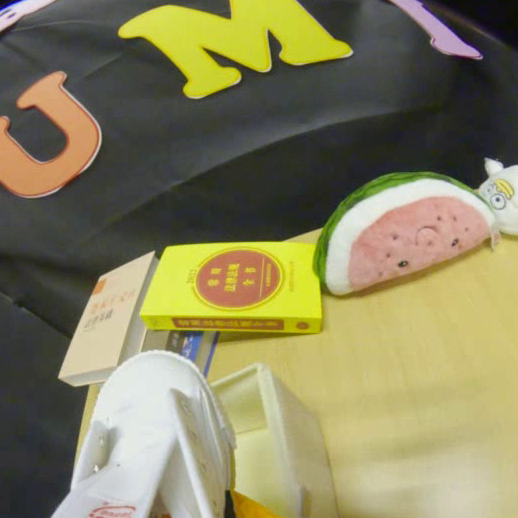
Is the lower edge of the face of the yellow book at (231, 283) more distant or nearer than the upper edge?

nearer

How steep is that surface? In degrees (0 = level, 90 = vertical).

20 degrees

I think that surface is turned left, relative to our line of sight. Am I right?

yes

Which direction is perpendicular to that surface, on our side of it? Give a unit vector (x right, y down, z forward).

[-0.07, -0.72, -0.69]

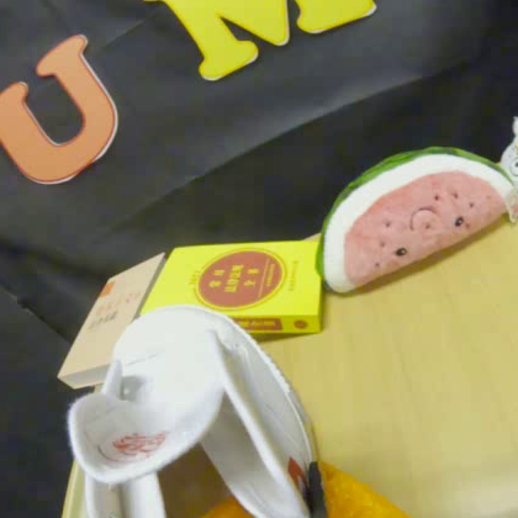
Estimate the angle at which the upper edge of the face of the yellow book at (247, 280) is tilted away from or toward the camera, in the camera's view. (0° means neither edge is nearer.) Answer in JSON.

{"direction": "away", "degrees": 46}

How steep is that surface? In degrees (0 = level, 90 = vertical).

21 degrees

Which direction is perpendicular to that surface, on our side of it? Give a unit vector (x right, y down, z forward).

[-0.18, -0.75, -0.64]

